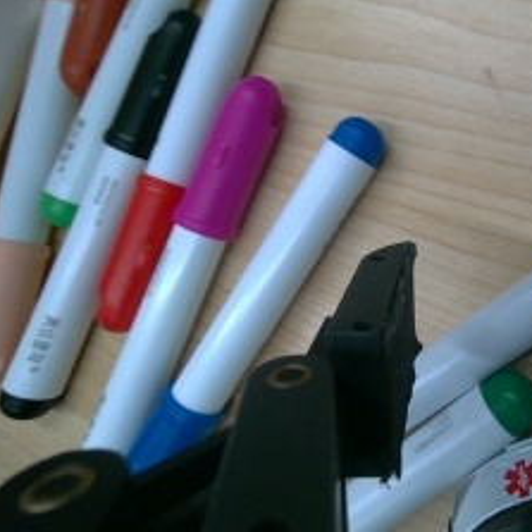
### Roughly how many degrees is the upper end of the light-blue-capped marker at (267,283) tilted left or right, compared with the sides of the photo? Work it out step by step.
Ends: upper (368,121); lower (148,476)
Result: 32° right

